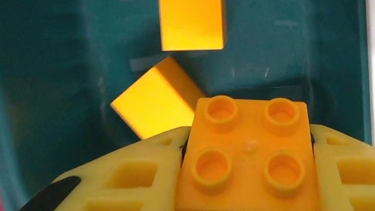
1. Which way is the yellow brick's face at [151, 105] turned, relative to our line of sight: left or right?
Left
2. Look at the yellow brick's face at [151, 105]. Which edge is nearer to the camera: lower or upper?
Upper
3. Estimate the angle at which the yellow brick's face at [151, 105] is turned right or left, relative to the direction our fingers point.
Left by 3 degrees
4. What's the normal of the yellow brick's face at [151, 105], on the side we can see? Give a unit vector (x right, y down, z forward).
(-0.23, 0.32, -0.92)
